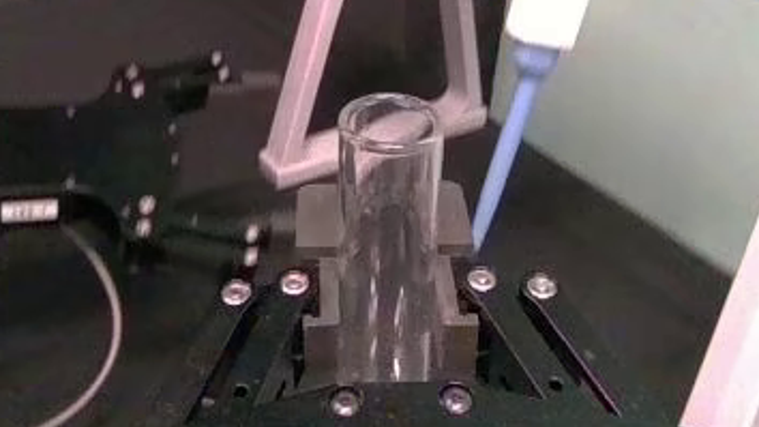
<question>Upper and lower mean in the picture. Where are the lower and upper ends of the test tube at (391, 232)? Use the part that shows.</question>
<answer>(395, 384) and (387, 95)</answer>
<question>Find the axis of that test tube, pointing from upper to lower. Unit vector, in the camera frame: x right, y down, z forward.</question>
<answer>x=0.02, y=0.92, z=0.40</answer>
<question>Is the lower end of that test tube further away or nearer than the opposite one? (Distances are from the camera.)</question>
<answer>Further away</answer>
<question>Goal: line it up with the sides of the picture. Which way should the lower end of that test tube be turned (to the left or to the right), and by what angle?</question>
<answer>Turn it to the left by 2 deg</answer>
